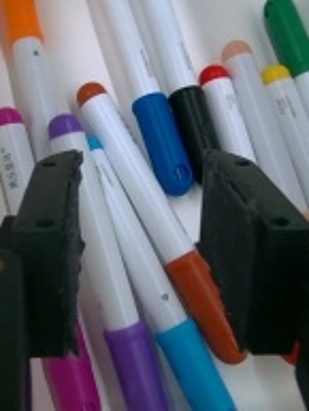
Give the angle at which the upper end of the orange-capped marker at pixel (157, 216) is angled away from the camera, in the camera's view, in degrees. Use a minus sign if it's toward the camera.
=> 7
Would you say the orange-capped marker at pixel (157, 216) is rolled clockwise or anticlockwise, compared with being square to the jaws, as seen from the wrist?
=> anticlockwise
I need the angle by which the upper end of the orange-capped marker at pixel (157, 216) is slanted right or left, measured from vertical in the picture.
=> left by 29°
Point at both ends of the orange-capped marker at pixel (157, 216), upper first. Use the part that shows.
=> (84, 84) and (237, 363)
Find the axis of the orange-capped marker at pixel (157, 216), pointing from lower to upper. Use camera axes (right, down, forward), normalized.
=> [-0.48, -0.87, 0.13]
